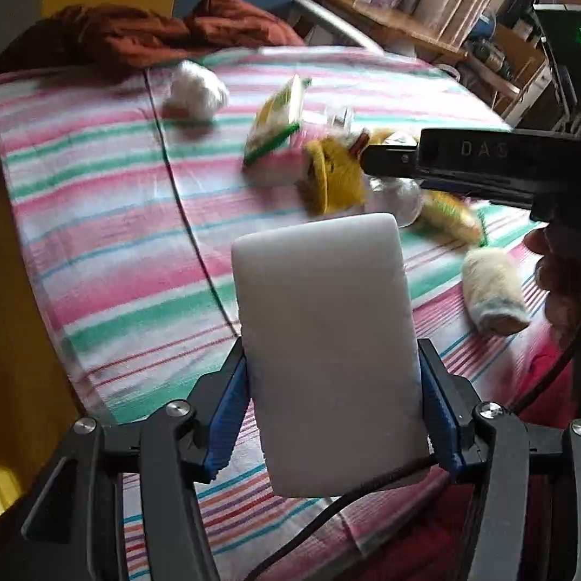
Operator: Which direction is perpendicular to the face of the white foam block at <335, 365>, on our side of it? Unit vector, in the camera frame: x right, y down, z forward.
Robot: x=-0.20, y=-0.05, z=-0.98
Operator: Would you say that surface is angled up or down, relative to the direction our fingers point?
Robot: up
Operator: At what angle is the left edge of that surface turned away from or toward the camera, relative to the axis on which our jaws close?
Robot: 5° away from the camera
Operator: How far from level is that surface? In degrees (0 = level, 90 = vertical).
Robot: 38°
